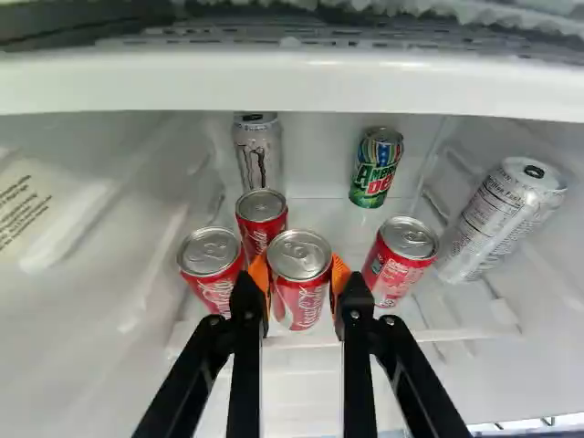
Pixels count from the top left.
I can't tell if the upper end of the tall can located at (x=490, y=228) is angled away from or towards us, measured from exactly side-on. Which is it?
Towards
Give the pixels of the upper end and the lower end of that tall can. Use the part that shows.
(x=545, y=163) and (x=444, y=280)
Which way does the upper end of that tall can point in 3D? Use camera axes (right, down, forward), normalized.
x=0.02, y=-0.75, z=-0.66
